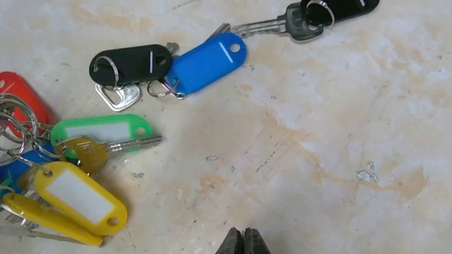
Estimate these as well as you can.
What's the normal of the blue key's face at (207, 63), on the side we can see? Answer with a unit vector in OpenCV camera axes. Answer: [-0.02, -0.26, -0.97]
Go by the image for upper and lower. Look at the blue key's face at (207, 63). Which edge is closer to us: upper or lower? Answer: Lower
